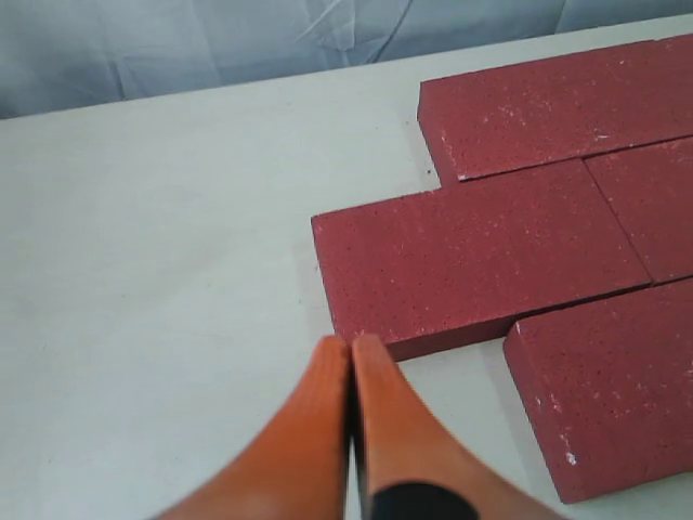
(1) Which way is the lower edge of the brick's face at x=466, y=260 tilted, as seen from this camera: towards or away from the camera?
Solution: towards
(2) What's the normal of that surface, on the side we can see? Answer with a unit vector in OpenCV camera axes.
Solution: (-0.03, -0.46, -0.89)
